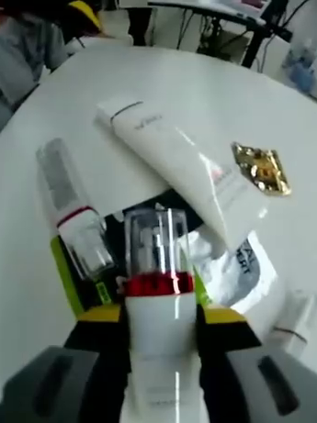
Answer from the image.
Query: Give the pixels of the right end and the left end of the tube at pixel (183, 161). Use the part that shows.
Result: (254, 232) and (105, 98)
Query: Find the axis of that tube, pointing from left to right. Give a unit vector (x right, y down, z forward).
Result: (0.68, 0.71, -0.19)
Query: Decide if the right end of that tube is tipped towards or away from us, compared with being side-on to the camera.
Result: Towards.
